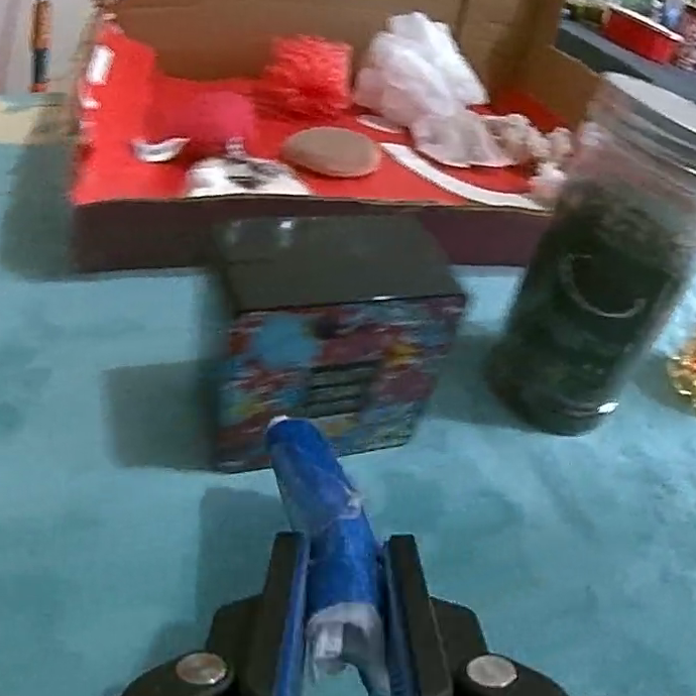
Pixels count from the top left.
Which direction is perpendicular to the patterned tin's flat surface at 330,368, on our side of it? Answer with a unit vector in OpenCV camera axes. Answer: (0.34, 0.68, -0.65)
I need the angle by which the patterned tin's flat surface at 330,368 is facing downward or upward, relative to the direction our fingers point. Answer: 35 deg downward.
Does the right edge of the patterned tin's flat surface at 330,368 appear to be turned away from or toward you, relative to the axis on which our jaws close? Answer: Away from me.
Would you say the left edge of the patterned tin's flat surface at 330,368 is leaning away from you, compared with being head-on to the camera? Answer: No.
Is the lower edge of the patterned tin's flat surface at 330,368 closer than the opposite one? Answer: No.
